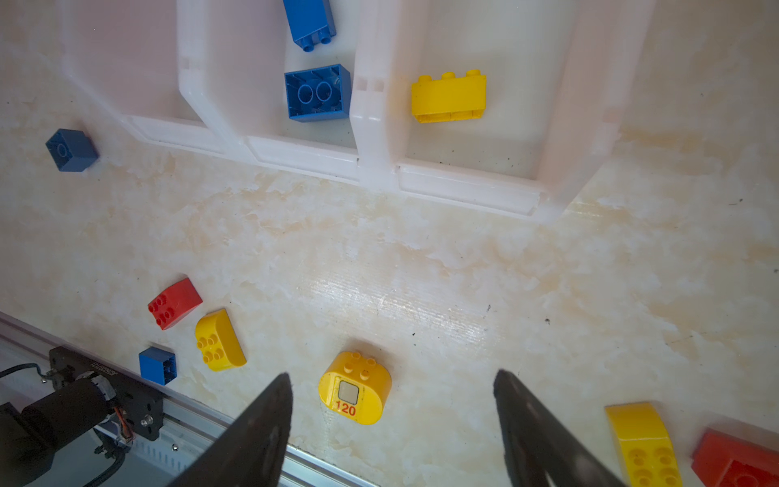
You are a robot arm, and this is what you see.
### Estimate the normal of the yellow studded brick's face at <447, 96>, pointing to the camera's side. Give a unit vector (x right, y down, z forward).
[-0.24, 0.22, -0.95]

